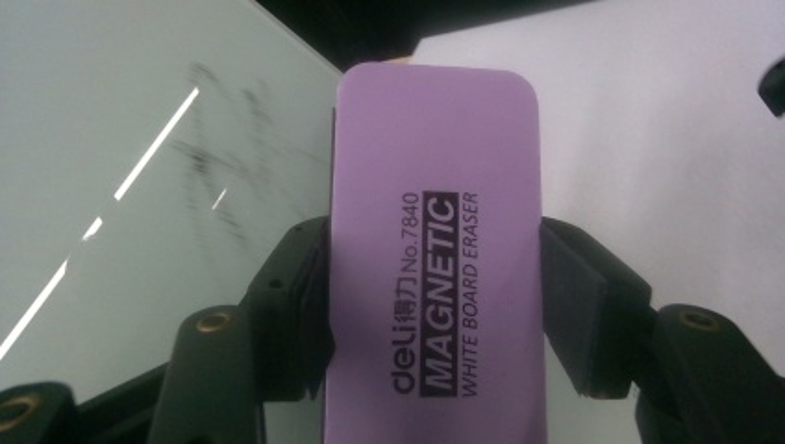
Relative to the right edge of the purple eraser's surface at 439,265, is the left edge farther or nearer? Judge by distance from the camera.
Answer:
Nearer
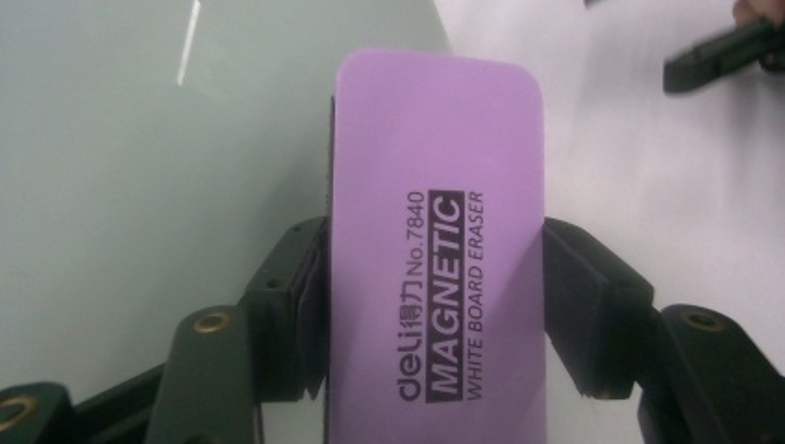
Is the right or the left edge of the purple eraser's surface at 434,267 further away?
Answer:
Right
